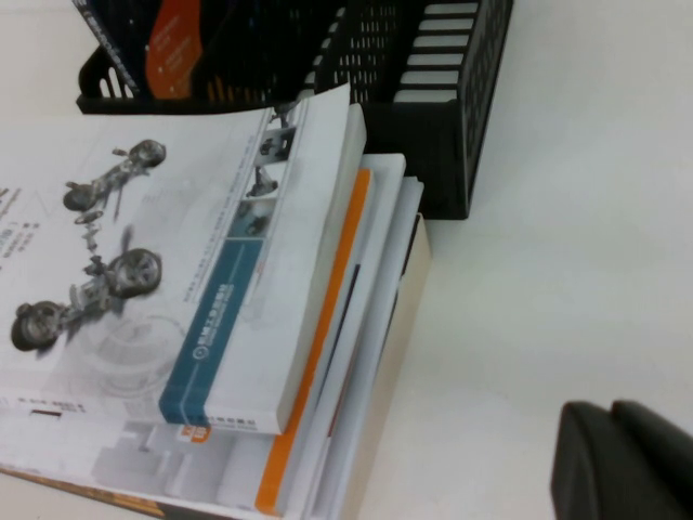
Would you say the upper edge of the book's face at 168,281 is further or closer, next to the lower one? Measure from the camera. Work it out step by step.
Normal (right, down, forward): x=-0.19, y=-0.62, z=-0.76
Result: Further.

